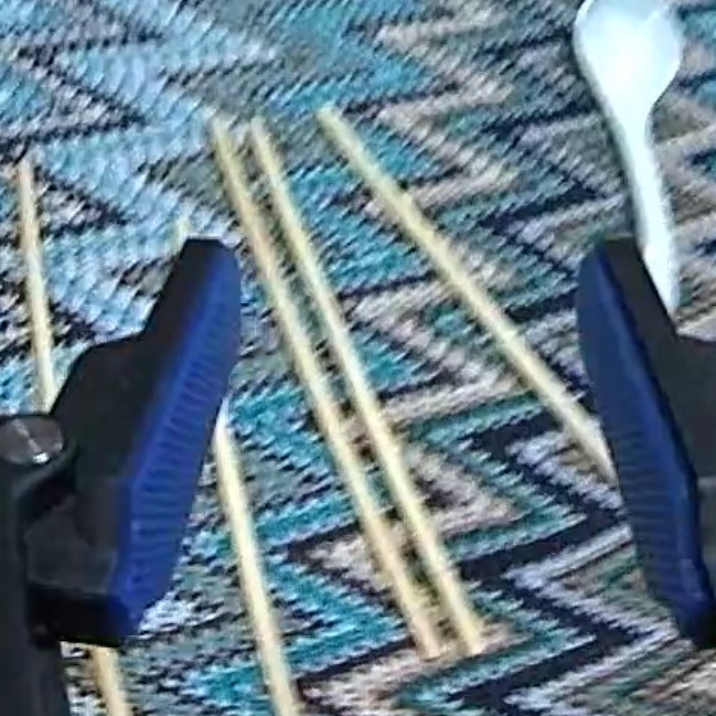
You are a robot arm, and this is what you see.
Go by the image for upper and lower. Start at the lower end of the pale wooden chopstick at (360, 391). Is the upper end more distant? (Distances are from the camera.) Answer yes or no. yes
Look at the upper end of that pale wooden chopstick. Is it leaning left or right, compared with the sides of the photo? left
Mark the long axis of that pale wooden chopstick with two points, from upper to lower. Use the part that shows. (253, 120) and (479, 653)
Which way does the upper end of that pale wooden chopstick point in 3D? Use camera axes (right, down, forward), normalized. x=-0.37, y=-0.90, z=0.23
